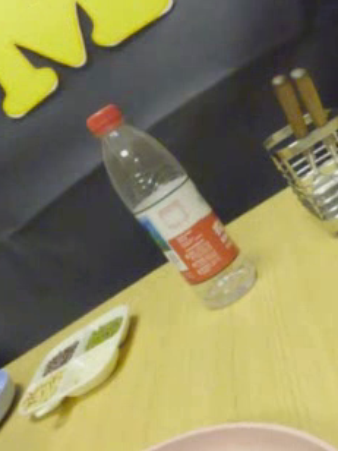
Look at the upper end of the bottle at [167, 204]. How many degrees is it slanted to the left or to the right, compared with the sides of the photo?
to the left by 37 deg
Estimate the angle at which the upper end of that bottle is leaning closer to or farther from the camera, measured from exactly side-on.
closer to the camera by 4 deg
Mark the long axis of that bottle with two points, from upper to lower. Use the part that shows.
[97, 110] and [238, 298]
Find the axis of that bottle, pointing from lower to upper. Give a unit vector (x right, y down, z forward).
(-0.55, -0.83, -0.10)
